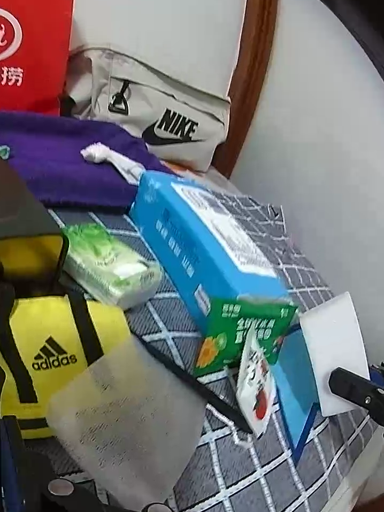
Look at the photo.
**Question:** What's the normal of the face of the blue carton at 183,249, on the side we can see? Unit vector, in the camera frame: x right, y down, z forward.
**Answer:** x=-0.74, y=0.00, z=-0.67

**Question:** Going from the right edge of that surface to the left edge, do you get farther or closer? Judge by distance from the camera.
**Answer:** Farther.

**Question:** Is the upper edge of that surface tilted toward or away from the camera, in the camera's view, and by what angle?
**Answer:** 0°.

